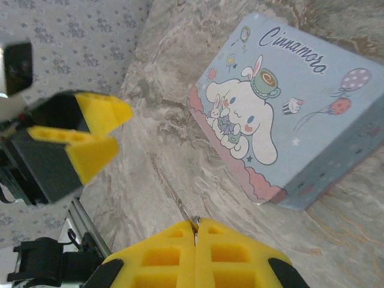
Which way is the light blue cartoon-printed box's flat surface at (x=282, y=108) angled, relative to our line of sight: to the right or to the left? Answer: to the left
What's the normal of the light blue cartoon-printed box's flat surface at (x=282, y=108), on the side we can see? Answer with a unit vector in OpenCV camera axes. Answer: [-0.74, -0.25, -0.62]
